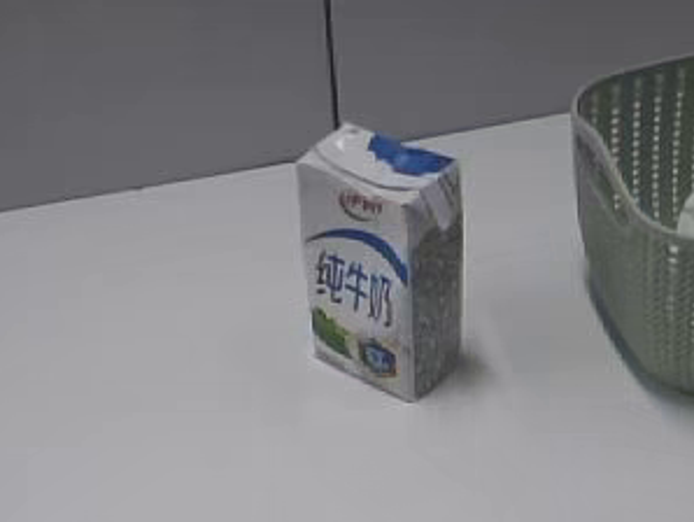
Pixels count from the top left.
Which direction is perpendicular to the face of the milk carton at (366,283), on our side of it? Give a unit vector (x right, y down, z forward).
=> x=-0.64, y=0.49, z=-0.59
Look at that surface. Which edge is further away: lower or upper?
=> The lower edge
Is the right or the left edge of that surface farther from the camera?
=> The left edge
